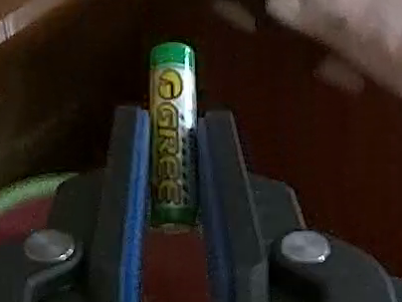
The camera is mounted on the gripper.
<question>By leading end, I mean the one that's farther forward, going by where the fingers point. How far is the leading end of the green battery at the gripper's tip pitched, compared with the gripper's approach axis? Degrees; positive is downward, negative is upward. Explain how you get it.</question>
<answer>Ends: upper 173,42; lower 173,227
Axis, lower to upper (right, down, forward): x=-0.03, y=-0.87, z=0.50
Fingers: x=-0.06, y=-0.54, z=0.84
Result: -28</answer>
